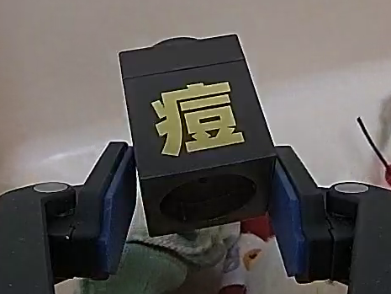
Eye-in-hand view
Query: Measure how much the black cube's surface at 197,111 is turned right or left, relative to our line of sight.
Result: Left by 2 deg.
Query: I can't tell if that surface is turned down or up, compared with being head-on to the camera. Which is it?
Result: Up.
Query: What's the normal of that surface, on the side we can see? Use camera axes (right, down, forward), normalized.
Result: x=-0.04, y=-0.52, z=-0.85
